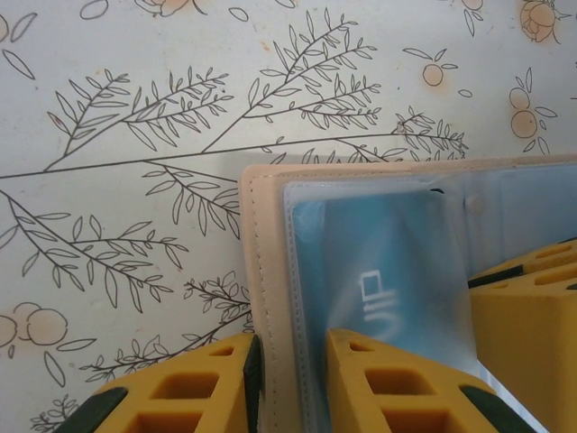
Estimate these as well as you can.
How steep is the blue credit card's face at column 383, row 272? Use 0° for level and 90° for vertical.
2°
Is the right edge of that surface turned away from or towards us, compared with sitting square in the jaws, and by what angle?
19° away
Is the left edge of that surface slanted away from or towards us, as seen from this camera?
towards
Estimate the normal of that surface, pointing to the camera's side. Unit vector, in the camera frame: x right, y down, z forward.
x=0.31, y=-0.05, z=-0.95
